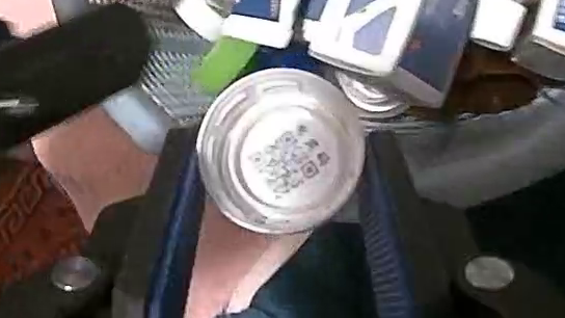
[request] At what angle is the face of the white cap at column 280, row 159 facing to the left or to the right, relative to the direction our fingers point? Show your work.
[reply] Normal (right, down, forward): x=-0.03, y=0.05, z=-1.00
Fingers: x=-0.02, y=-0.48, z=0.87
Result: to the left by 3°
